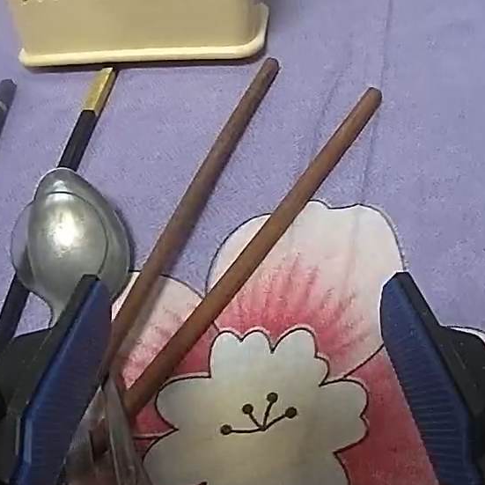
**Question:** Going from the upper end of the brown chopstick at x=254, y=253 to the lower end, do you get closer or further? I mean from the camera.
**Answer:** closer

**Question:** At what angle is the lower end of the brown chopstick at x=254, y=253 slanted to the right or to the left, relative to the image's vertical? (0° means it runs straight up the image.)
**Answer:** to the left by 39 degrees

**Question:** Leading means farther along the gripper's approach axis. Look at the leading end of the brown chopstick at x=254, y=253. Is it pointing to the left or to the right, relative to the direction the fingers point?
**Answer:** to the right

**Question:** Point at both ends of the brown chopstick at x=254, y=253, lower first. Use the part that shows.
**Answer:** x=123, y=410 and x=379, y=90

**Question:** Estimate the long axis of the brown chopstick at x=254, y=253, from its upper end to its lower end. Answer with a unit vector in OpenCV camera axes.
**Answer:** [-0.57, 0.70, -0.43]

